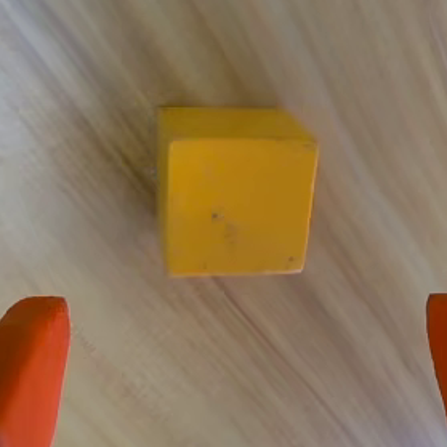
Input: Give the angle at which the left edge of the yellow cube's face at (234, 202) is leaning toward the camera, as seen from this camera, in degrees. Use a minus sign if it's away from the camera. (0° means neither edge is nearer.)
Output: 12
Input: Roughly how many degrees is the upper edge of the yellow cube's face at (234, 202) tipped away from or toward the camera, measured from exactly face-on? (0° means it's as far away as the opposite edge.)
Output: Toward the camera by 20 deg.
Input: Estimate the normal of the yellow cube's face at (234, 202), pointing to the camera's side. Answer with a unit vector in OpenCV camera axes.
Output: x=0.17, y=0.36, z=-0.91
